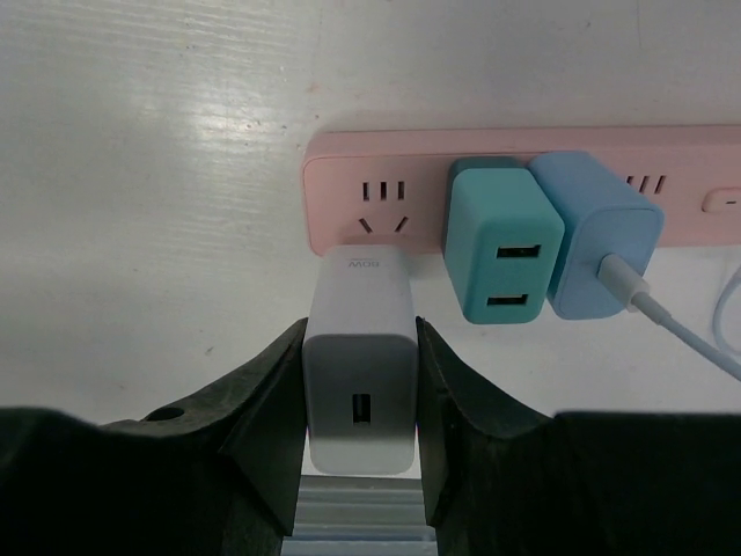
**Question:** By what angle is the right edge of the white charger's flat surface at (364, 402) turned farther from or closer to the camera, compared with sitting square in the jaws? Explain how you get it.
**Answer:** Normal (right, down, forward): [0.03, 0.42, -0.90]
Line between the fingertips: [1.00, 0.00, -0.03]
Result: farther from the camera by 4°

